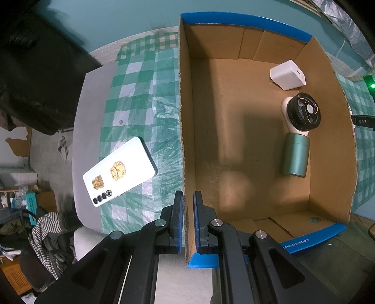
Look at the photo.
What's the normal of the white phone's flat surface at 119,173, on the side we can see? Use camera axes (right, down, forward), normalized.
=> x=-0.11, y=-0.09, z=-0.99
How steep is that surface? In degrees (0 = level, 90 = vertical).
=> 1 deg
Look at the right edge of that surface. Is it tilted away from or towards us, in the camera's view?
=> towards
